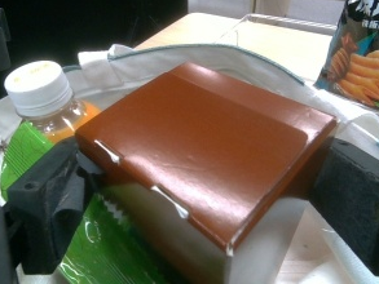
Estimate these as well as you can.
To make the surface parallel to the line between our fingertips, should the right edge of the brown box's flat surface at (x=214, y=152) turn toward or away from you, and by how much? Turn it away from me by 4 degrees
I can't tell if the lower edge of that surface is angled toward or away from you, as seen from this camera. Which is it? Toward
